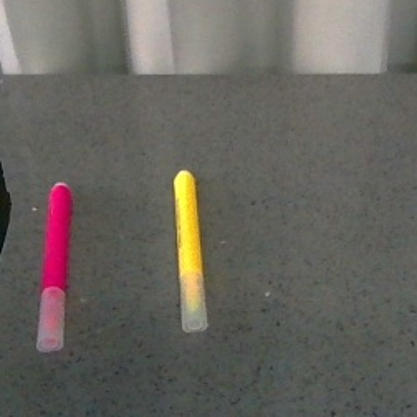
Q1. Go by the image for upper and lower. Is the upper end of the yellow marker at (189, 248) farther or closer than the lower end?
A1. Farther

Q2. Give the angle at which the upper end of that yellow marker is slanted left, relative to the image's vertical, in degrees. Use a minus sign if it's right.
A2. 4

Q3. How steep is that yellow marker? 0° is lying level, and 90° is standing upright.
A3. 2 degrees

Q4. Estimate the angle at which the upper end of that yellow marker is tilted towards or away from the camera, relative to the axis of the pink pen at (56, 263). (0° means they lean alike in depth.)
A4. 1 degree away from the camera

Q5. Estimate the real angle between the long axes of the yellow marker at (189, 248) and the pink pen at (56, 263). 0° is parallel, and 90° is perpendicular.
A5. 3 degrees

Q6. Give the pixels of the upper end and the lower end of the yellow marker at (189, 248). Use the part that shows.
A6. (184, 171) and (194, 331)

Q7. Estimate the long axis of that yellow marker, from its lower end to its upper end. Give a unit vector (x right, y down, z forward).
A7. x=-0.08, y=-0.73, z=0.68

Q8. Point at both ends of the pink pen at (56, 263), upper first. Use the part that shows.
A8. (62, 182) and (49, 351)

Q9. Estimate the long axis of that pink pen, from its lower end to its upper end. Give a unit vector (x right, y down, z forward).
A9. x=-0.13, y=-0.73, z=0.67

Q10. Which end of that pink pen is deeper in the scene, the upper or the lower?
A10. The upper end

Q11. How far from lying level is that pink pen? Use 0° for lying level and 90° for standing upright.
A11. 3 degrees

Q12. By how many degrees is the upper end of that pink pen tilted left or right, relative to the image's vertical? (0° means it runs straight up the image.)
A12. 4 degrees right

